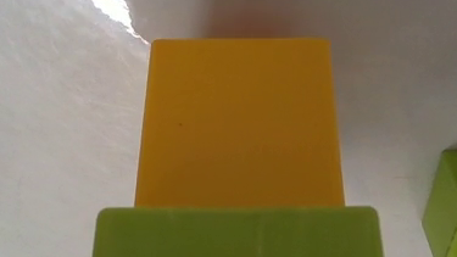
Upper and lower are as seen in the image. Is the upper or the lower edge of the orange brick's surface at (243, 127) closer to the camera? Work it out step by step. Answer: Normal (right, down, forward): [-0.04, -0.52, -0.86]
Result: lower
